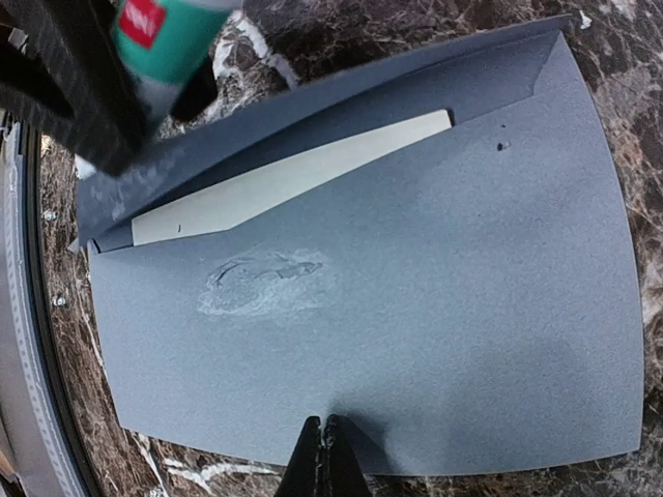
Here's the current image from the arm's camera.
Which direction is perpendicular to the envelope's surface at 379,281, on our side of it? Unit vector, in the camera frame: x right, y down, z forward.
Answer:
x=-0.44, y=0.01, z=-0.90
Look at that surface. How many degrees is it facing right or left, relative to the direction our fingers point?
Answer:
29° left
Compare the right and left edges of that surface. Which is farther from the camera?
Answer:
left
